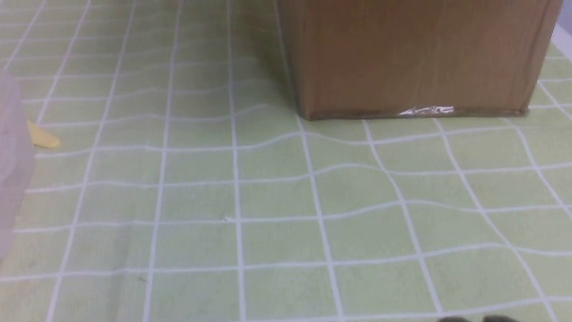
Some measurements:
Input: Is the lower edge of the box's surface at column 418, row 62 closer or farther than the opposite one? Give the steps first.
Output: Normal (right, down, forward): (0.05, 0.53, -0.85)
Result: farther
